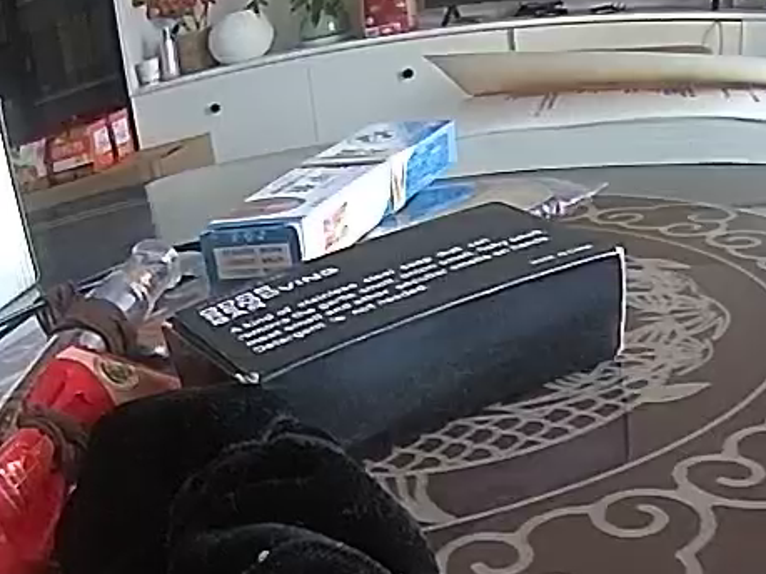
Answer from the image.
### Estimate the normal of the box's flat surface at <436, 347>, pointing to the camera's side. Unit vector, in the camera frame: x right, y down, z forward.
(0.48, 0.30, -0.82)

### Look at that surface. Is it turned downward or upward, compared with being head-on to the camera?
Down.

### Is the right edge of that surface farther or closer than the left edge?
Farther.

